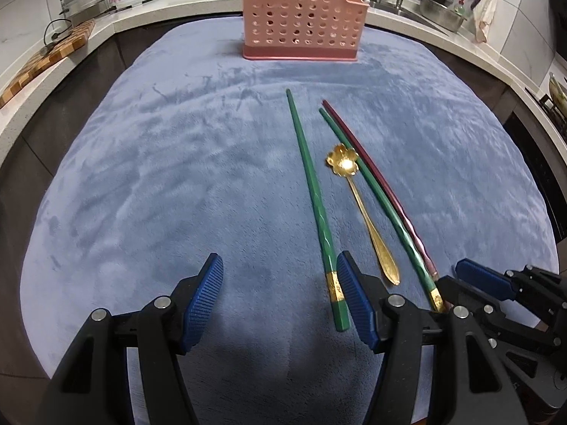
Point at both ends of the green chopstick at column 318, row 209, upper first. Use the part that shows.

column 287, row 88 and column 342, row 331

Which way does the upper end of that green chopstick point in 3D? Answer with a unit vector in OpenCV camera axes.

x=-0.13, y=-0.88, z=0.45

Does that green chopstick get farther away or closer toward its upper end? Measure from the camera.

farther away

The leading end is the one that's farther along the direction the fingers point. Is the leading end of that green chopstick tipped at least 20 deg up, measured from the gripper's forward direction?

yep

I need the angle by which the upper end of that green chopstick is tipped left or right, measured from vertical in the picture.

left by 13 deg

